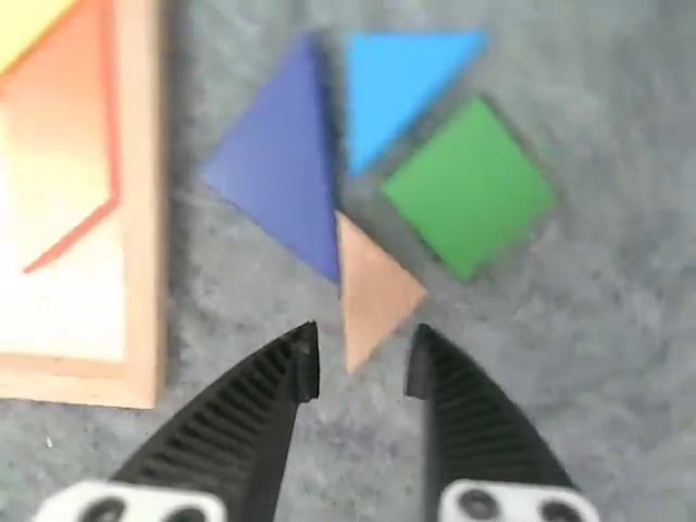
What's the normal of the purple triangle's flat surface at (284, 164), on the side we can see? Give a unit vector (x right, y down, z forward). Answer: (0.03, 0.28, -0.96)
